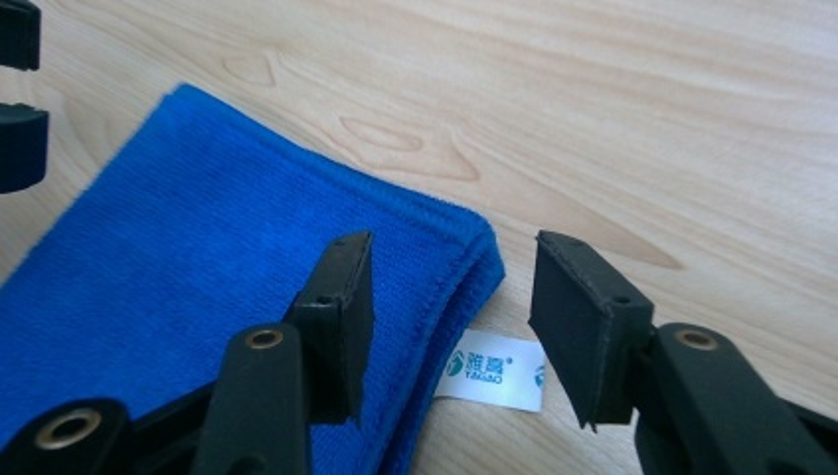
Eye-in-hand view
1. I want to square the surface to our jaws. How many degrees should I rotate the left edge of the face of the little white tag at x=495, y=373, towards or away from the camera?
turn it 7 degrees towards the camera
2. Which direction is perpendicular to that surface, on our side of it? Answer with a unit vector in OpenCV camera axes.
(-0.11, -0.40, -0.91)
